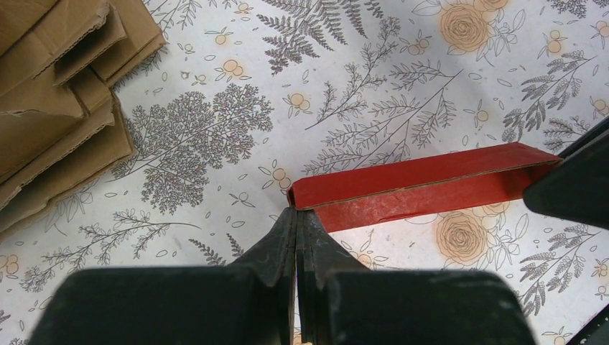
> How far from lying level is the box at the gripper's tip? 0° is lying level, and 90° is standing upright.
1°
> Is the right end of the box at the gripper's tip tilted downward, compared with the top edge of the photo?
No
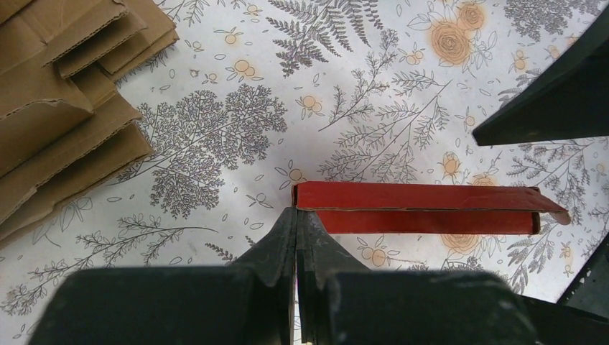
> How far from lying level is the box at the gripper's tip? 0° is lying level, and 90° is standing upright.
8°
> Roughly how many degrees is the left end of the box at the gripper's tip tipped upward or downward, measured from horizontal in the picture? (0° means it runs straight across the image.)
Upward by 1°
